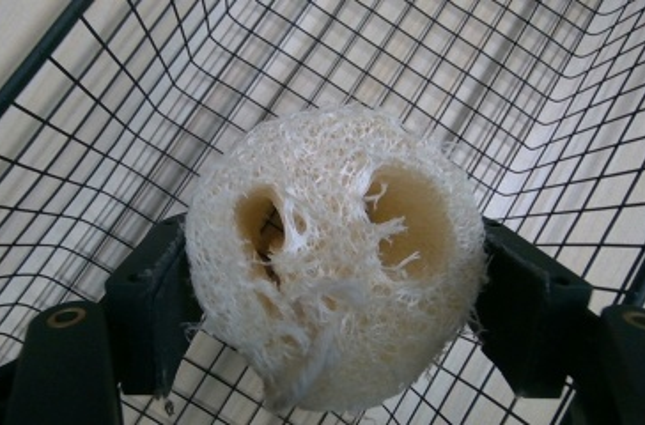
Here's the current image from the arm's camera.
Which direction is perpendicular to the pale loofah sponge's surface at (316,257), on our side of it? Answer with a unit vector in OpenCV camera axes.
x=0.15, y=-0.26, z=-0.95
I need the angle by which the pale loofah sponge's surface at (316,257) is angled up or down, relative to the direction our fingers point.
33 degrees up
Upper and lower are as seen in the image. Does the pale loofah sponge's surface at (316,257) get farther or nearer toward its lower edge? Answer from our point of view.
Nearer
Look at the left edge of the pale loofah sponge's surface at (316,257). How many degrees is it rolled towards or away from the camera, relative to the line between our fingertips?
4 degrees towards
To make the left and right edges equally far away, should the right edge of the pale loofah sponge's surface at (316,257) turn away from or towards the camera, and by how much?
Turn it 8 degrees towards the camera
